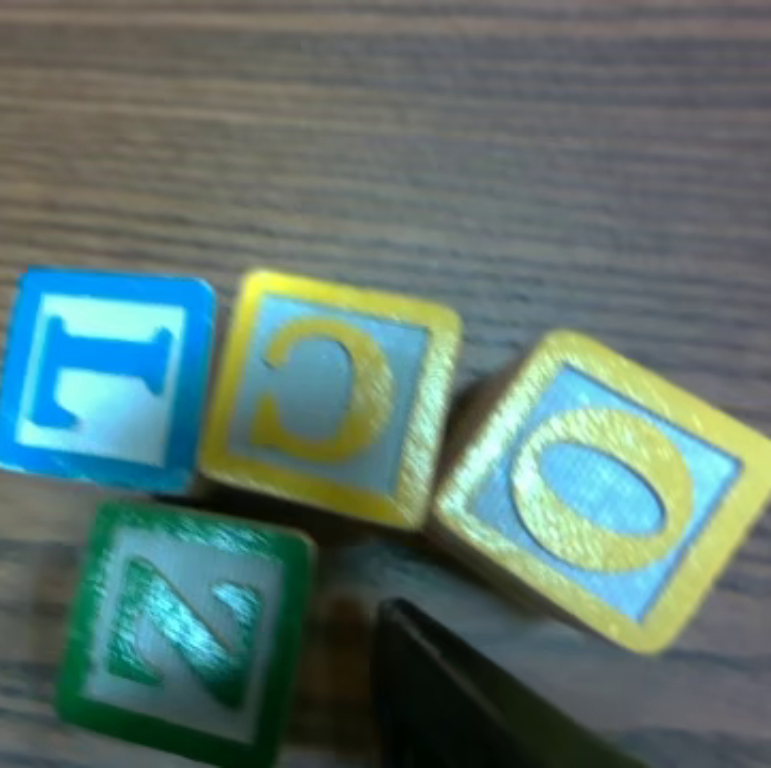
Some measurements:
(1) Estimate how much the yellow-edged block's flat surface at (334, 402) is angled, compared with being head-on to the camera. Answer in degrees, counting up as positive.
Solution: 9
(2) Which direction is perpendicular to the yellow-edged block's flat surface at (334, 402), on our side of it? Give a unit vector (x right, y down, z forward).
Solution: [0.10, -0.18, -0.98]
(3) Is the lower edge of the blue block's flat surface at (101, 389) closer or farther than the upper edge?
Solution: Closer.
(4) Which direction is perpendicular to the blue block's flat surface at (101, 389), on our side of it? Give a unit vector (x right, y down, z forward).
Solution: [0.10, -0.17, -0.98]
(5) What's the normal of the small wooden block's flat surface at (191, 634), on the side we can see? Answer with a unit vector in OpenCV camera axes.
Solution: [0.08, -0.16, -0.98]
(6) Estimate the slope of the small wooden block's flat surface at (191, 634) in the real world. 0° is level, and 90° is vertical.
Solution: 2°.
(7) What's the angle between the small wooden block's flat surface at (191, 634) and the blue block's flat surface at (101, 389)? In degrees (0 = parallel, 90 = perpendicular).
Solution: 1°.
